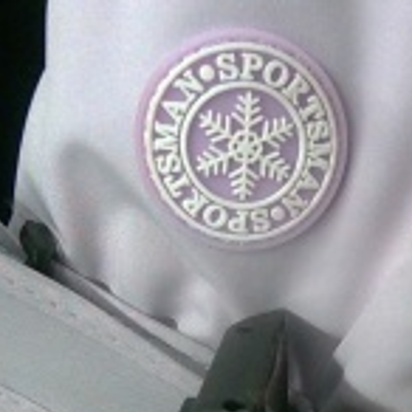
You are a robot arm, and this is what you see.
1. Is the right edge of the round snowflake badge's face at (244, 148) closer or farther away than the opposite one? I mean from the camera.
Closer
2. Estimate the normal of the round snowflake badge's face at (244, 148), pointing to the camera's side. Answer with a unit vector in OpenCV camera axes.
(-0.23, 0.18, -0.96)
